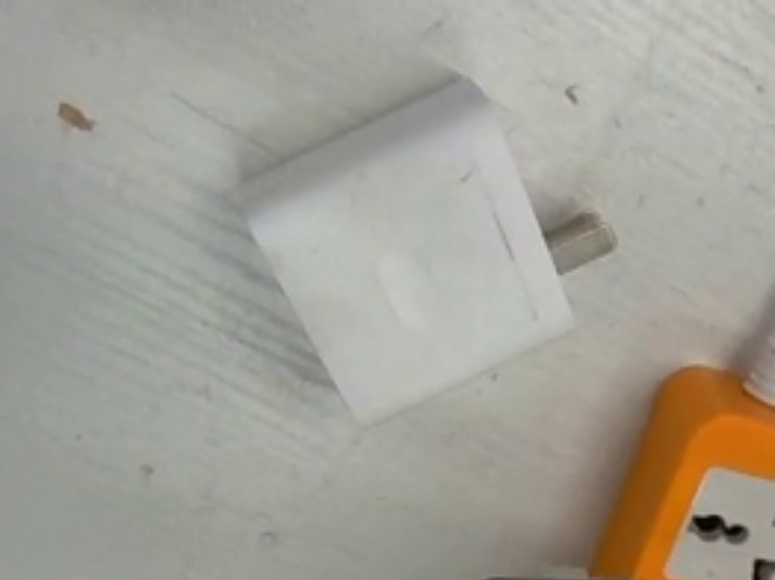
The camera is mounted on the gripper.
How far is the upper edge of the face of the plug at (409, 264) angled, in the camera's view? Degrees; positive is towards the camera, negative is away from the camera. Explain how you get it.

Normal (right, down, forward): x=0.11, y=0.30, z=-0.95
Result: 16

